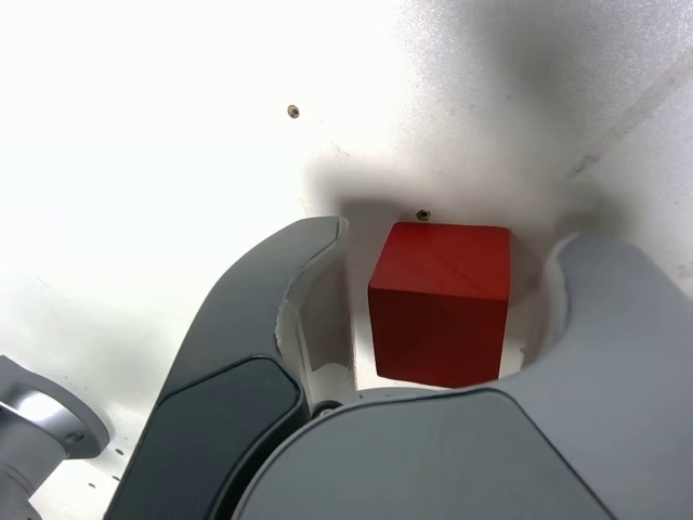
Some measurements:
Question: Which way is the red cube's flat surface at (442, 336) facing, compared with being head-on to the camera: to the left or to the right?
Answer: Left

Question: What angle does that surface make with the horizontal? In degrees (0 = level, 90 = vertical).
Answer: 5 degrees

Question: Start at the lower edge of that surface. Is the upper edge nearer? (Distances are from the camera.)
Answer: Yep

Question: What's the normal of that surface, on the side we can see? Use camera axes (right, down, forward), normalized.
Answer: [-0.31, 0.49, -0.81]

